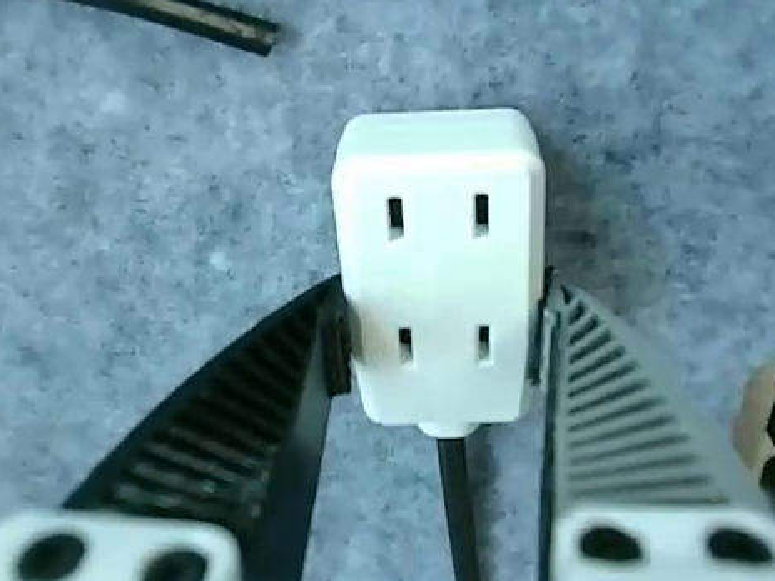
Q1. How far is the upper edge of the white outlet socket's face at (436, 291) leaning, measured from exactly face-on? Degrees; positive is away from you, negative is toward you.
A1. -34

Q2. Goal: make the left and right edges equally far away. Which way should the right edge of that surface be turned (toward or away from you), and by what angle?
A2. turn it away from me by 5 degrees

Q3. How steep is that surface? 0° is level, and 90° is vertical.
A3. 4 degrees

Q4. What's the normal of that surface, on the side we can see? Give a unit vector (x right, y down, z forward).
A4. [-0.12, 0.56, -0.82]

